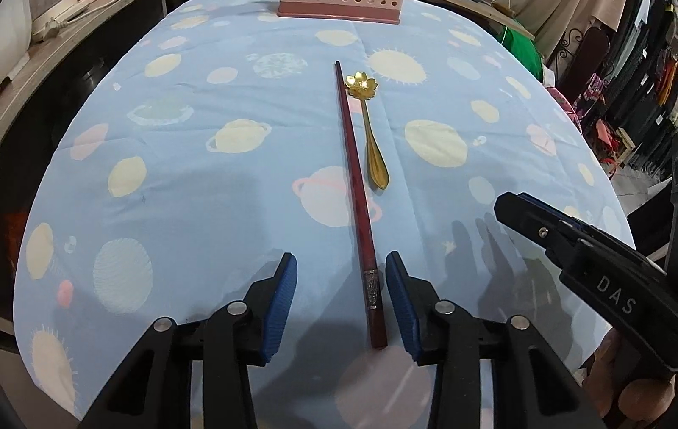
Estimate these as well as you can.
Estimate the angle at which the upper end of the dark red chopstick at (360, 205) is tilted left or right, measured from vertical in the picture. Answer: Left by 8°.
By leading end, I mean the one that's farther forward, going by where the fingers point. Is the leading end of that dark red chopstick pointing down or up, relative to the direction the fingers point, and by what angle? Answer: Up by 41°.
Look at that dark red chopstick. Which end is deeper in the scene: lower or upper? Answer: Upper.
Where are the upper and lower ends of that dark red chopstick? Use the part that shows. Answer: (336, 61) and (379, 349)
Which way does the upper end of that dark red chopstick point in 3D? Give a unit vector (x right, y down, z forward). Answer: (-0.09, -0.88, 0.46)
